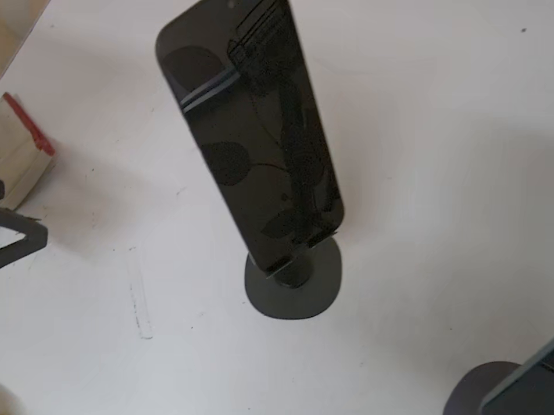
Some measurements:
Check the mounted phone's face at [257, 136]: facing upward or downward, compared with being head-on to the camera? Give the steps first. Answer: Normal (right, down, forward): x=0.36, y=0.34, z=-0.87
Result: down
